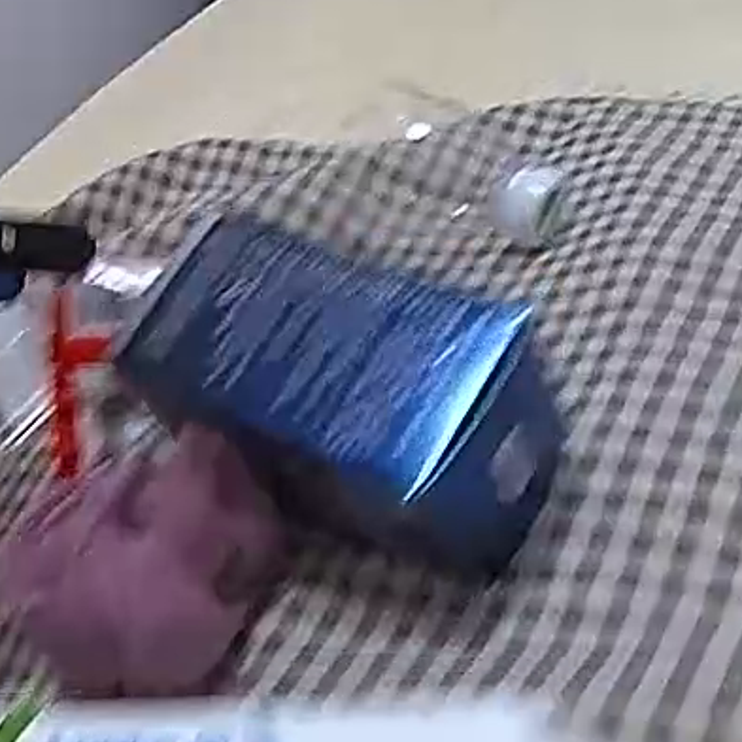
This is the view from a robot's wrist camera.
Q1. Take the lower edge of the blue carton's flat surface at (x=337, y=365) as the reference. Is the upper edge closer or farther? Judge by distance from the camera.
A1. farther

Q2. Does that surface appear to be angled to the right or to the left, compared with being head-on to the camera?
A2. to the left

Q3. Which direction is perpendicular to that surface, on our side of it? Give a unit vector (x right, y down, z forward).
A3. [-0.38, -0.52, -0.77]

